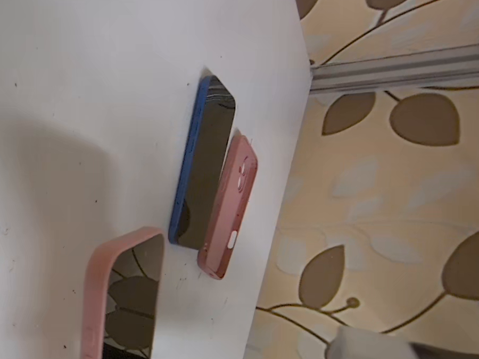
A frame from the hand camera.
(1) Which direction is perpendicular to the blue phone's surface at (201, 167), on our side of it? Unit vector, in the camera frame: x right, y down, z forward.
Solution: [0.94, 0.11, -0.33]
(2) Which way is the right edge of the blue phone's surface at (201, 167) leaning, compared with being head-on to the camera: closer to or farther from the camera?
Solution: farther
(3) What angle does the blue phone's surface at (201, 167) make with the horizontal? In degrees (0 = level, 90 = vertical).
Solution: 2°
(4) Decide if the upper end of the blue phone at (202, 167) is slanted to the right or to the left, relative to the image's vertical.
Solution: right
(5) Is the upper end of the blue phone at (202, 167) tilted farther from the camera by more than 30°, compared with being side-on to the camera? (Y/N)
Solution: N
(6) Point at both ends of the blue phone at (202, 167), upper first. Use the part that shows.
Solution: (222, 75) and (183, 247)
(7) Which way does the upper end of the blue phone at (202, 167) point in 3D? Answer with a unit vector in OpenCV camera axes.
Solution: [0.18, -0.96, 0.20]
